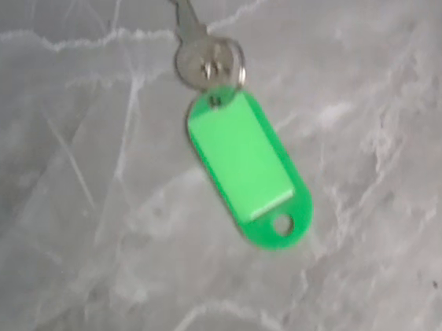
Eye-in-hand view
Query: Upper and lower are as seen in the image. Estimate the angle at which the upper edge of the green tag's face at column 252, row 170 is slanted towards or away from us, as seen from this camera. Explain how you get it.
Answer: Normal (right, down, forward): [-0.11, -0.30, -0.95]
Result: away from us by 17°
